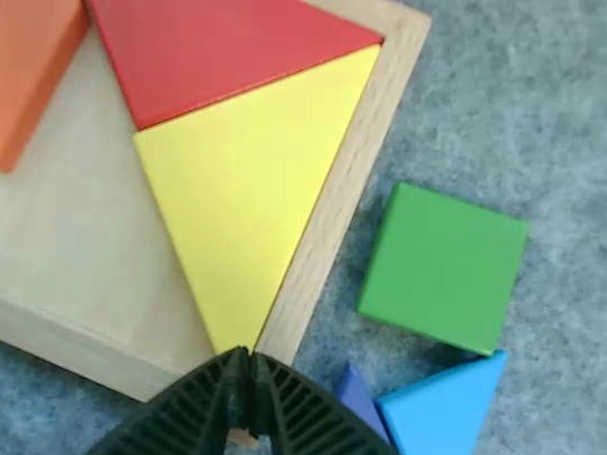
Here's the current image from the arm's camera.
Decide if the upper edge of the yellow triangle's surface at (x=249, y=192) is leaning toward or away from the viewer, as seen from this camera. away
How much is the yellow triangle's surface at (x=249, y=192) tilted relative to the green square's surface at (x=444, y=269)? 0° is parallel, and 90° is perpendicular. 2°
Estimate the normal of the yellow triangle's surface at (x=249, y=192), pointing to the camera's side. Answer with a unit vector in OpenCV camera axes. [0.09, -0.17, -0.98]
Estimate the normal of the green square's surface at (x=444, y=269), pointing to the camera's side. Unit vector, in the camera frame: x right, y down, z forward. [0.05, -0.18, -0.98]
